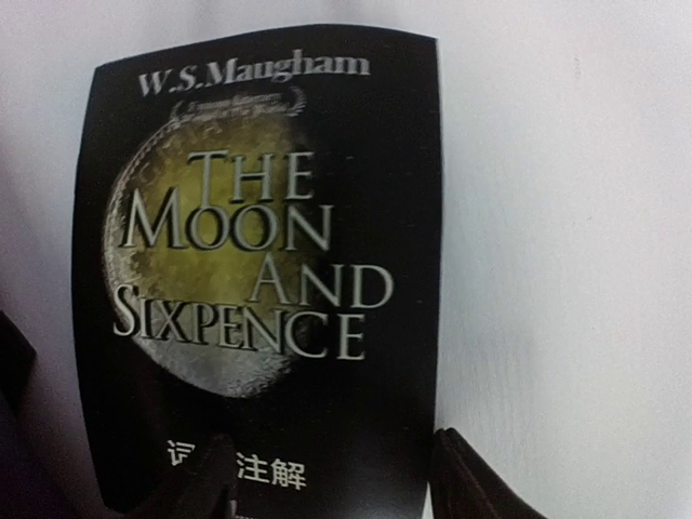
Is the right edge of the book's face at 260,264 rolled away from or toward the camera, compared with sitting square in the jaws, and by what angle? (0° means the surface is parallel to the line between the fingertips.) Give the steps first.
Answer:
Normal (right, down, forward): (-0.08, 0.01, -1.00)
Line between the fingertips: (1.00, -0.01, 0.02)
Result: toward by 6 deg
